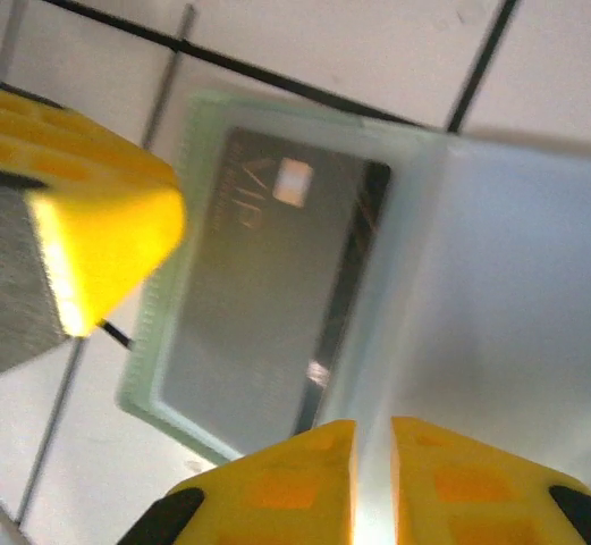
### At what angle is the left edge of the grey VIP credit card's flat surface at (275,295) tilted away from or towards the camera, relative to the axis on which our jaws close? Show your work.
Normal (right, down, forward): (-0.62, -0.04, -0.78)
Line between the fingertips: (0.99, -0.02, -0.16)
Result: Away from the camera by 29 degrees

